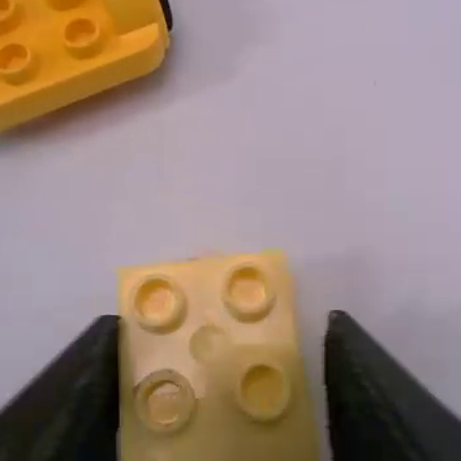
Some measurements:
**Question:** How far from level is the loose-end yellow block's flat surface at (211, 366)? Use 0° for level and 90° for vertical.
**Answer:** 5 degrees

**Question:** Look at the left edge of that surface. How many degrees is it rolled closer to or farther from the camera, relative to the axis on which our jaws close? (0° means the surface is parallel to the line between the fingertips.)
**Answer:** closer by 2 degrees

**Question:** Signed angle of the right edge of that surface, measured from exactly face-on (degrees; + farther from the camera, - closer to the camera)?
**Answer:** 0

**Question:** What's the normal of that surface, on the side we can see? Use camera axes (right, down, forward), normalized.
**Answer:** [0.04, -0.26, -0.96]

